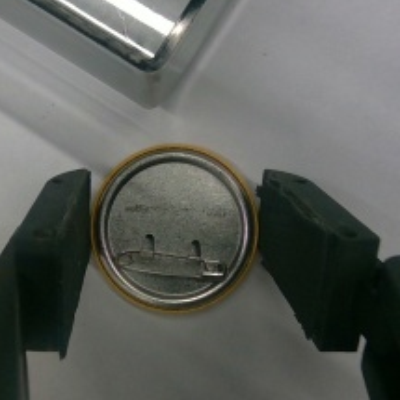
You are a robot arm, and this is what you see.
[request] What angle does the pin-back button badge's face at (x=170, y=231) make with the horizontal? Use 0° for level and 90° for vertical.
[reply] 2°
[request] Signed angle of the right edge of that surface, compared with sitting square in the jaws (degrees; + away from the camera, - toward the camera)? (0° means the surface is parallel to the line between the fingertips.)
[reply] -2
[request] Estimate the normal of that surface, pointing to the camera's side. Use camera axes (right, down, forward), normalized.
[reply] x=0.11, y=-0.04, z=-0.99
